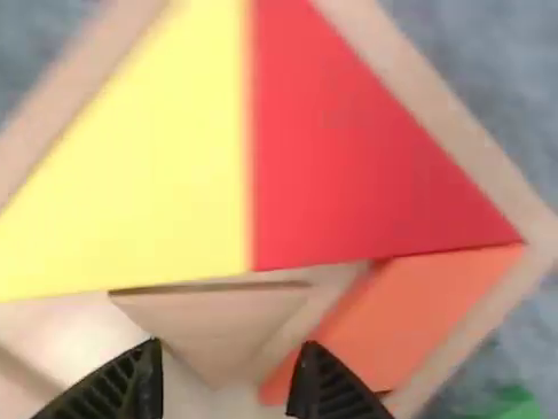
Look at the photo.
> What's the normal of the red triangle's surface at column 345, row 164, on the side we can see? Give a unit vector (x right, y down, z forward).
(0.30, 0.09, -0.95)
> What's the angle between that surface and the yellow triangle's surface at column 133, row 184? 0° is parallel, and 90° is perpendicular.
2°.
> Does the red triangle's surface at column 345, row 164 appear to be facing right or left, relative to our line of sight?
Right.
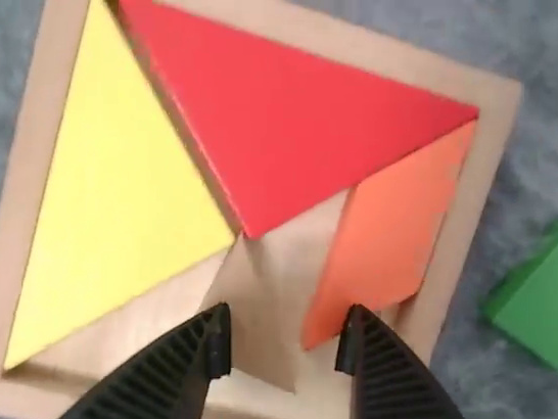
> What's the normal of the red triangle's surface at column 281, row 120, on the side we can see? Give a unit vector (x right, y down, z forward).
(0.13, 0.04, -0.99)
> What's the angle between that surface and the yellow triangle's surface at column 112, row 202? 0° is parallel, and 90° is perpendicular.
2°.
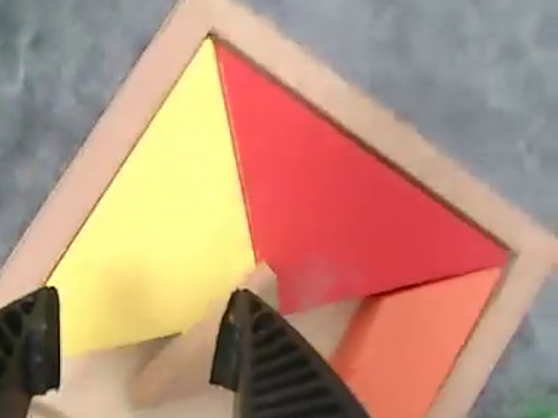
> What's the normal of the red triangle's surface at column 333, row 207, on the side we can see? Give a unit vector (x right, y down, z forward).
(0.40, -0.01, -0.92)
